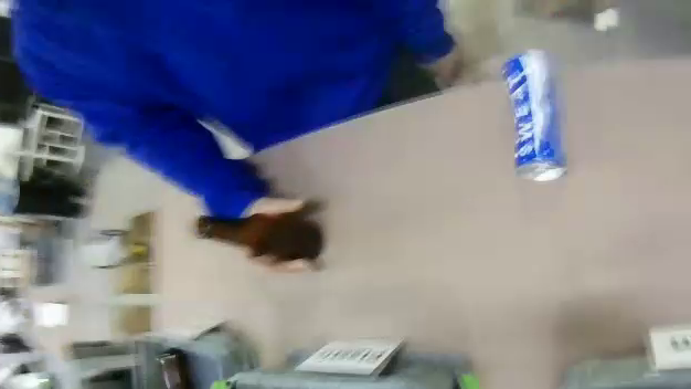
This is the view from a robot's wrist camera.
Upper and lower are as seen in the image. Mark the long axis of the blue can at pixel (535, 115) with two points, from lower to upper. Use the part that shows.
(542, 180) and (524, 50)
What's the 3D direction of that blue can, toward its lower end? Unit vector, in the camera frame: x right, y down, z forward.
x=0.01, y=0.98, z=-0.19
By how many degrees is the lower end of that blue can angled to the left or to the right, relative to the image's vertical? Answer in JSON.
{"direction": "right", "degrees": 8}
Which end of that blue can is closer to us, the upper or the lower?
lower
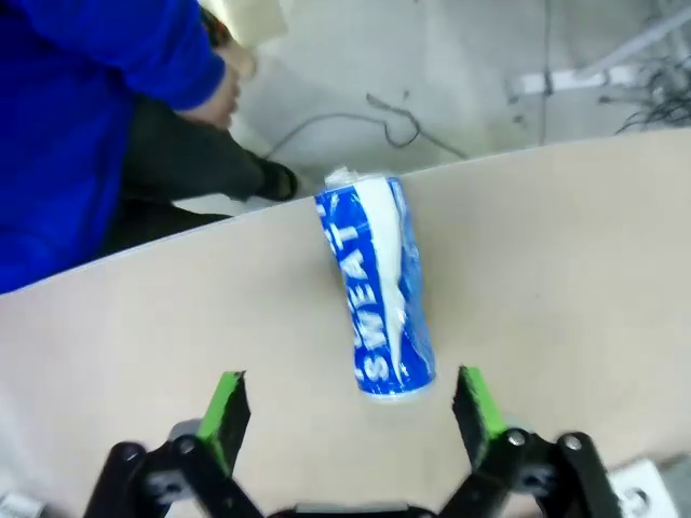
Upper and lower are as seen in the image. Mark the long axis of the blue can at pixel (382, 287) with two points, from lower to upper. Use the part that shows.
(400, 396) and (362, 178)
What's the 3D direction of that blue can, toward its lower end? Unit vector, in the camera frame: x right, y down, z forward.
x=0.19, y=0.97, z=0.13
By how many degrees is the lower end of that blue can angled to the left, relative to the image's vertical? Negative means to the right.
-10
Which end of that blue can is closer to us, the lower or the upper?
upper
